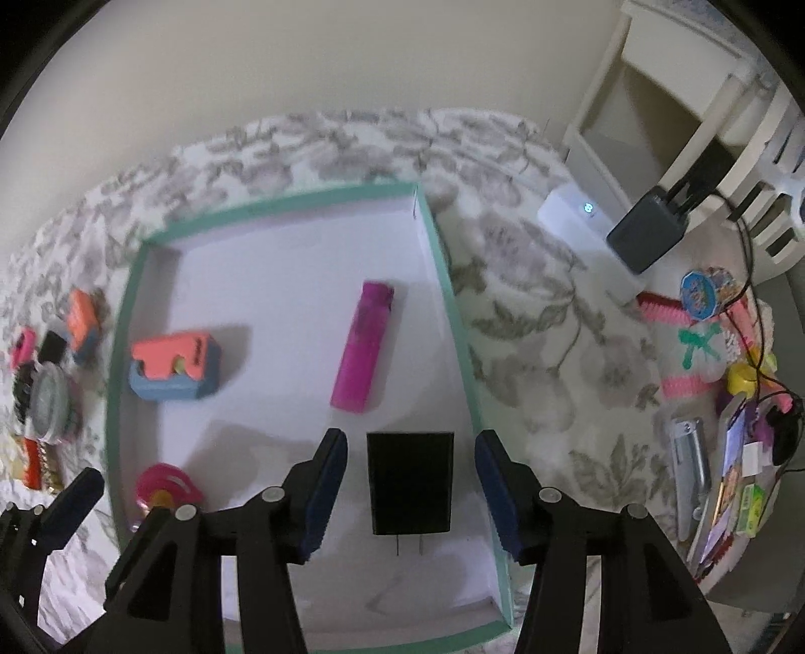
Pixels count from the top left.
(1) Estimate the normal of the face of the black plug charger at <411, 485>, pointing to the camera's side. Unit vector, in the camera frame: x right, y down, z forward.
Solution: x=0.10, y=-0.34, z=-0.93
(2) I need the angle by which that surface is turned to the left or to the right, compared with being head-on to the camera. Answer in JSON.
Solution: {"direction": "right", "degrees": 7}
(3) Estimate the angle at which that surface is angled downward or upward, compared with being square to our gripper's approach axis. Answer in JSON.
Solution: {"direction": "up", "degrees": 30}
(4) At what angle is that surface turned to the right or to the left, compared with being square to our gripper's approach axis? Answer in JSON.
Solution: {"direction": "right", "degrees": 8}
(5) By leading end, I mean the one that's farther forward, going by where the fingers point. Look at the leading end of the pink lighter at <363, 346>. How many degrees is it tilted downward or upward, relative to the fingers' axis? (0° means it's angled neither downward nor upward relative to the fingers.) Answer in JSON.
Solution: {"direction": "up", "degrees": 55}
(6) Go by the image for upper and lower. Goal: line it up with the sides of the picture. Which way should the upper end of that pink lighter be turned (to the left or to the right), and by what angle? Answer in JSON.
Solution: {"turn": "left", "degrees": 14}
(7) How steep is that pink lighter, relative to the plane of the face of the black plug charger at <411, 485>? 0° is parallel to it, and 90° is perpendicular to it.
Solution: 3 deg.
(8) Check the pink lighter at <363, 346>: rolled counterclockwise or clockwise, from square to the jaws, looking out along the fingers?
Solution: CW.
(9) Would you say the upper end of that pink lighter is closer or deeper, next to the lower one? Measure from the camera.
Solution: Deeper.
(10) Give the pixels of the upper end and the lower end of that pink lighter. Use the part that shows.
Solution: <380, 281> and <347, 411>
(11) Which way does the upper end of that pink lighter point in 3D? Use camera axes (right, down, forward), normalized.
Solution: x=0.19, y=-0.89, z=0.41
